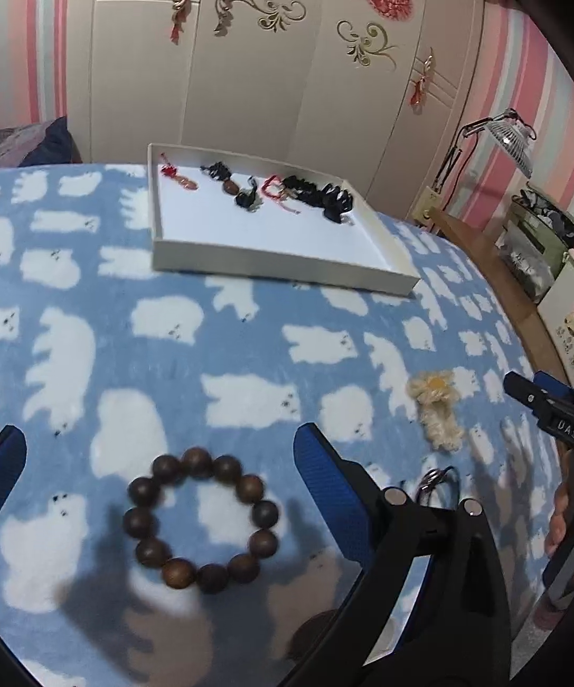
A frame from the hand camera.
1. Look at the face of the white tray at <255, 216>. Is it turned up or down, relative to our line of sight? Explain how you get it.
Normal (right, down, forward): x=0.41, y=-0.54, z=-0.74
Result: Up.
